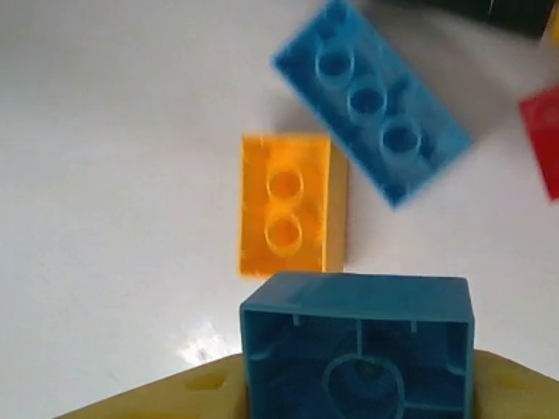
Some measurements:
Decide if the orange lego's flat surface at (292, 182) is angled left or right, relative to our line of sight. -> Left.
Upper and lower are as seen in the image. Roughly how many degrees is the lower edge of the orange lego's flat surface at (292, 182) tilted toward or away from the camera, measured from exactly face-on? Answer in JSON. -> {"direction": "away", "degrees": 2}
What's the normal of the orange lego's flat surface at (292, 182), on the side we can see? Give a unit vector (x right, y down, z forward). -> [-0.40, 0.07, -0.91]
